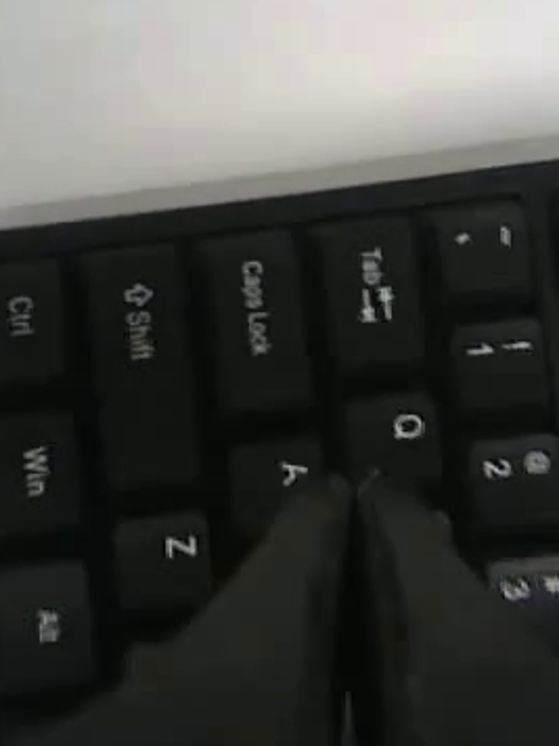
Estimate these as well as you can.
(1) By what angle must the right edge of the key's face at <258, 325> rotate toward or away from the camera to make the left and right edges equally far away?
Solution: Turn it away from the camera by 3°.
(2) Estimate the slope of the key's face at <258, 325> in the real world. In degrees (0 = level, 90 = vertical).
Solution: 3°.
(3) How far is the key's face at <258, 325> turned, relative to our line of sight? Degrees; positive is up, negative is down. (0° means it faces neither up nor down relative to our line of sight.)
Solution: 9
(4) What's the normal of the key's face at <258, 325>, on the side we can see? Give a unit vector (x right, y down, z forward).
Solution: [-0.04, -0.10, -0.99]
